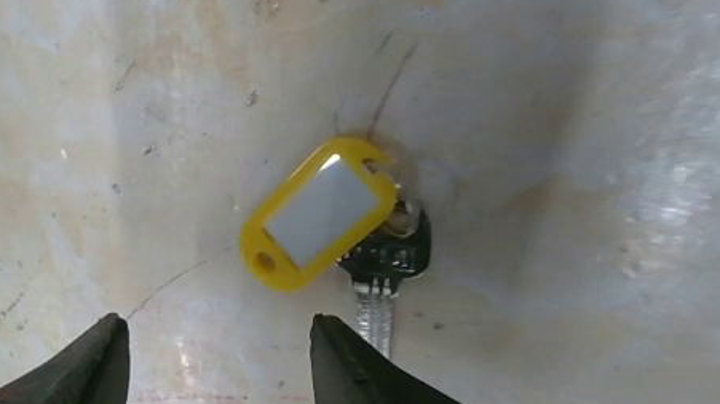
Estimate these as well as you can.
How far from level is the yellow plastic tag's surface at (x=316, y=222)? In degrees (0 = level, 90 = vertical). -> 4 deg.
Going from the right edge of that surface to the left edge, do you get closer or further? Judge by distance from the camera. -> Further.
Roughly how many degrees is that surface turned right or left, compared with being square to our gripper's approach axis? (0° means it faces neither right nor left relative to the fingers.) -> Left by 30 deg.
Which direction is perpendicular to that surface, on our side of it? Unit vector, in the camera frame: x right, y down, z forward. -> [-0.30, 0.33, -0.90]
